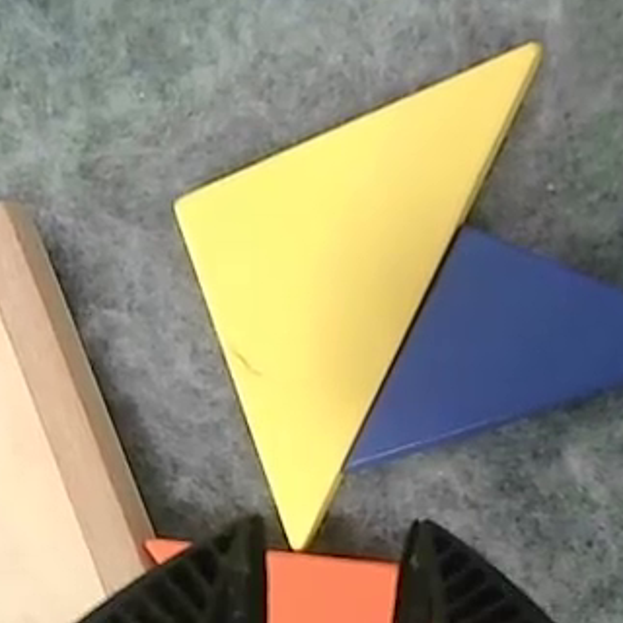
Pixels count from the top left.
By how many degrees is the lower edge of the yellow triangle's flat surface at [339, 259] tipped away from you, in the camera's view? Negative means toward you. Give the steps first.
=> Normal (right, down, forward): (-0.25, -0.04, -0.97)
Result: -6
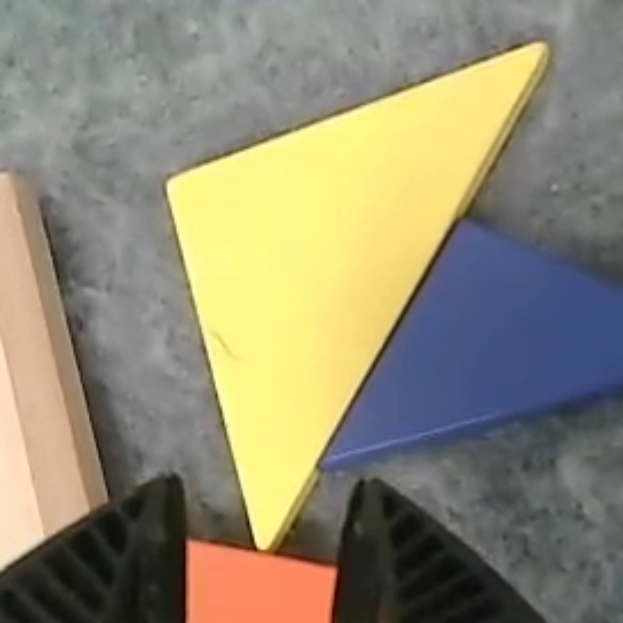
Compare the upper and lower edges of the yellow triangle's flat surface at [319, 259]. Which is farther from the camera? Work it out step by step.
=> Normal (right, down, forward): (-0.24, -0.14, -0.96)
Result: the upper edge
